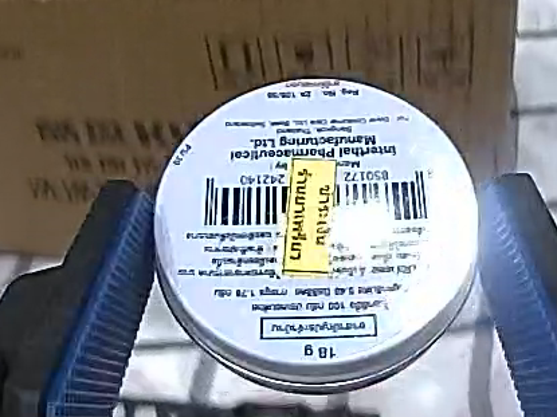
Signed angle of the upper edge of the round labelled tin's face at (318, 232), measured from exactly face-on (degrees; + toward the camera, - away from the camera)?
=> -17
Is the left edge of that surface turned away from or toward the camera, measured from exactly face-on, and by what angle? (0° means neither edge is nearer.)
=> away by 2°
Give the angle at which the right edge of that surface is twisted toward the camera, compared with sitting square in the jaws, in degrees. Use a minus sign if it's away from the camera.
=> 2
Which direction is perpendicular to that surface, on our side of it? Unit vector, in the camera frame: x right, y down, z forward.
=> [-0.07, -0.31, -0.95]
